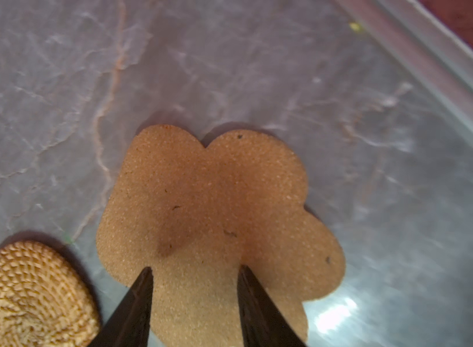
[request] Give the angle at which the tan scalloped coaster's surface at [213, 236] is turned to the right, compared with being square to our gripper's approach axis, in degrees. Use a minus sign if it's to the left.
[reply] -15
